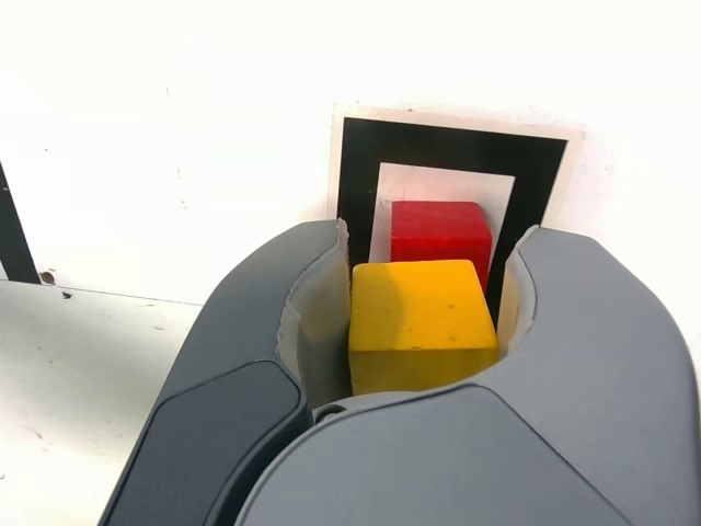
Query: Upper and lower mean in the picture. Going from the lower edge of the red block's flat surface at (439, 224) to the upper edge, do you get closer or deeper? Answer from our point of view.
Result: deeper
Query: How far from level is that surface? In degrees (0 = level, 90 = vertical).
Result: 87°
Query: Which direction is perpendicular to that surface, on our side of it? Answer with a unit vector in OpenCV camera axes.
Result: (-0.03, -0.86, -0.51)
